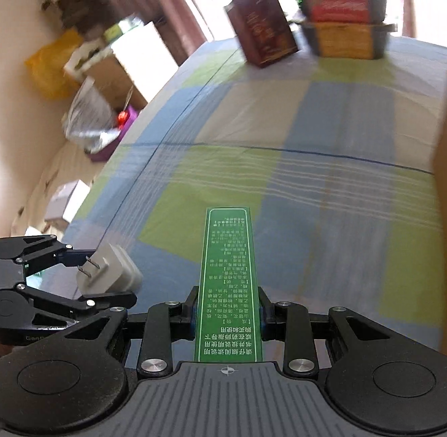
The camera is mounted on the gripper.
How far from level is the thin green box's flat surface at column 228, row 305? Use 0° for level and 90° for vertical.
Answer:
27 degrees
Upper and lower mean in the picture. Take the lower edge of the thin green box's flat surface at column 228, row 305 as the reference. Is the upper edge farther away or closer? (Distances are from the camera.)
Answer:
farther away
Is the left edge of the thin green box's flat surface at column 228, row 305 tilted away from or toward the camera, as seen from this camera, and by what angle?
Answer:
away by 2 degrees
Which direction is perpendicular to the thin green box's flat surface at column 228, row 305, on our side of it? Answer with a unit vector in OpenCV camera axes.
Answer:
[-0.04, -0.78, -0.63]
